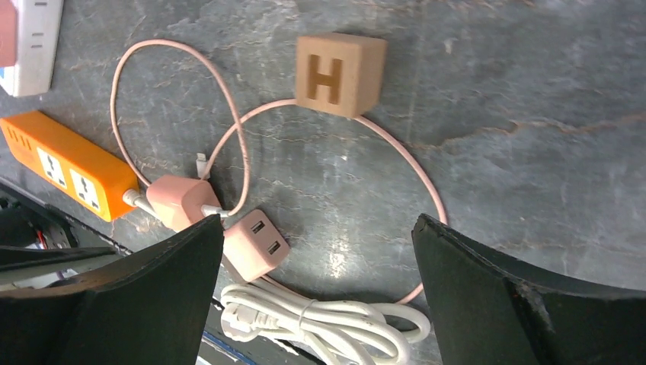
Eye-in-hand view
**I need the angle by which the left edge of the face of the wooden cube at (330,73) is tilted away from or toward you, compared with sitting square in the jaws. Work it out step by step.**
Normal (right, down, forward): (-0.47, 0.39, -0.79)
Line between the fingertips: (1.00, 0.00, 0.00)
Result: Away by 28 degrees

